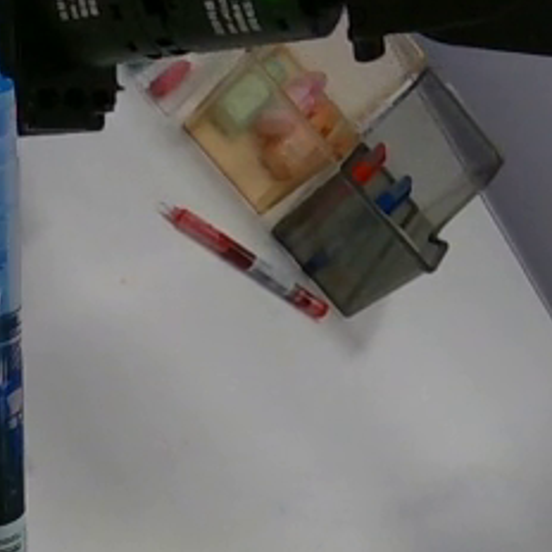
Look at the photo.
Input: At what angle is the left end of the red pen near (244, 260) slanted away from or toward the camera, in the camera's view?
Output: Toward the camera by 23°
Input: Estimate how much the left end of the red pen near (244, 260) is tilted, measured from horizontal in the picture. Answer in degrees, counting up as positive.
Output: 34
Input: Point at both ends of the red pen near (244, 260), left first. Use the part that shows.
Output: (162, 205) and (326, 316)
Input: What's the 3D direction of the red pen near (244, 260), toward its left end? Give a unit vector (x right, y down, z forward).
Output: (-0.75, -0.52, -0.42)
